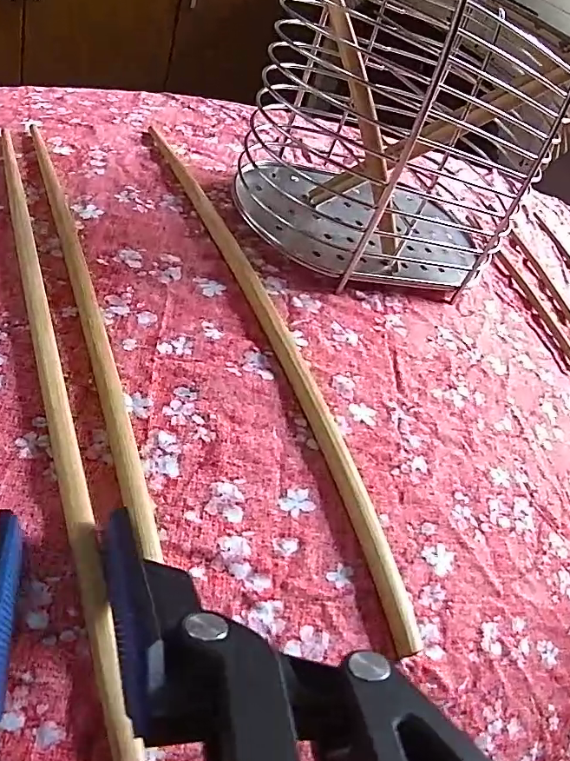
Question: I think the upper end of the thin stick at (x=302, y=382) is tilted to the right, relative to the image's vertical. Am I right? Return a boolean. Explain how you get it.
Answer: Ends: upper (x=150, y=126); lower (x=412, y=655)
Result: false

